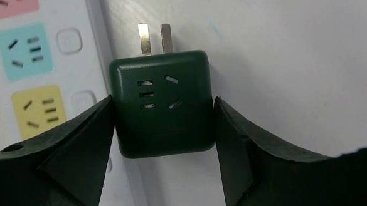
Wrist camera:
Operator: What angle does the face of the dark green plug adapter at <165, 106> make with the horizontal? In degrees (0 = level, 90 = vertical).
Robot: 4°
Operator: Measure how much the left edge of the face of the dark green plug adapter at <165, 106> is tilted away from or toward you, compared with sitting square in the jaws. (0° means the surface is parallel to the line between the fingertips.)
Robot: toward me by 2°
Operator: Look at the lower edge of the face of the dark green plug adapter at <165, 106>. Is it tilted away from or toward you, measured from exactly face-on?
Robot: away from me
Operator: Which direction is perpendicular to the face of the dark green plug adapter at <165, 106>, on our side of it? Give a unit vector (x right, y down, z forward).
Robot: [0.06, 0.14, -0.99]
